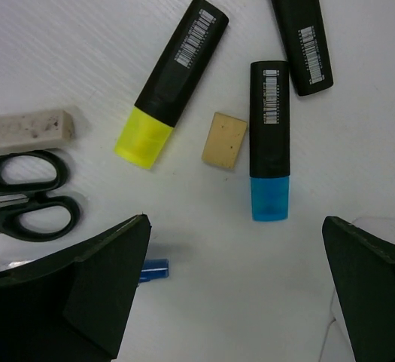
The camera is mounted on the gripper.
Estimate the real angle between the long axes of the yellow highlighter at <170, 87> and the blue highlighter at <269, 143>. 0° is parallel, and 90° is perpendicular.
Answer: 33°
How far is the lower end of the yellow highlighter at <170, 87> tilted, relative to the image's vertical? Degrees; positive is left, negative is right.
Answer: 28
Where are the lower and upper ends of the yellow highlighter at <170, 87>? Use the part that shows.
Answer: <131, 162> and <214, 6>
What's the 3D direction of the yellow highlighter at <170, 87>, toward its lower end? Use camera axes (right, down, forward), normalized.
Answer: x=-0.49, y=0.84, z=0.24
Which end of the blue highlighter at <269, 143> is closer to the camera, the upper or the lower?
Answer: upper
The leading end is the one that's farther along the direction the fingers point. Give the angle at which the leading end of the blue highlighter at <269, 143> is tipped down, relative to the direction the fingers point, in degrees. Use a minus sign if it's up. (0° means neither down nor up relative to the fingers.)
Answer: -56
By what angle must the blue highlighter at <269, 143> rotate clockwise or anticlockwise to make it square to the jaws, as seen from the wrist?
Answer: turn it 2° clockwise
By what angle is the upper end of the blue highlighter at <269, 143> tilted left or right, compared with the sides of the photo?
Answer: 0°
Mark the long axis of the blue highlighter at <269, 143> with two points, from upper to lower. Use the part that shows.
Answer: <268, 61> and <270, 221>
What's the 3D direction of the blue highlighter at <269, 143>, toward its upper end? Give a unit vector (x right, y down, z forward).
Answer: x=-0.07, y=-0.97, z=-0.25
